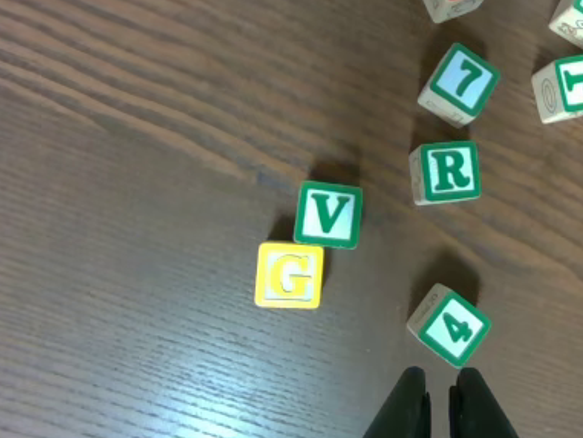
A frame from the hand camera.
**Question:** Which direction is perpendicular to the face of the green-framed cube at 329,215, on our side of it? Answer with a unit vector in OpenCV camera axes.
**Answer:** (-0.06, -0.02, -1.00)

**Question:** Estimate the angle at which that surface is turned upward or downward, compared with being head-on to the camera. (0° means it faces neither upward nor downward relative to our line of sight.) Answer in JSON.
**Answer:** {"direction": "up", "degrees": 1}

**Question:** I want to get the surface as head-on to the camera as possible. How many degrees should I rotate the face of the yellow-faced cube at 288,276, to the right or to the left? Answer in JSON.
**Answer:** {"turn": "right", "degrees": 3}

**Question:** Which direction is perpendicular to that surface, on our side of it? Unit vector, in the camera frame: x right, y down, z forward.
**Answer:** (-0.05, 0.01, -1.00)

